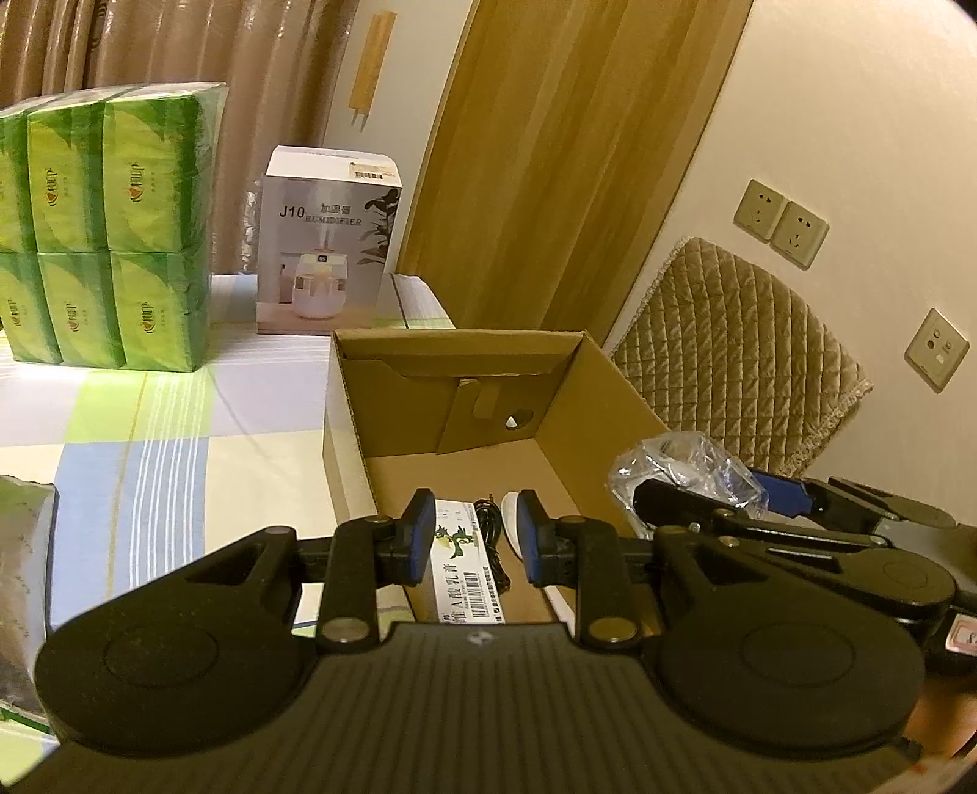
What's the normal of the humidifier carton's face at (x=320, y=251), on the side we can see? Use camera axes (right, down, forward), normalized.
(0.32, 0.67, -0.67)
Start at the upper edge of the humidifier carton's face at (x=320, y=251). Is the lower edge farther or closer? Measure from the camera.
farther
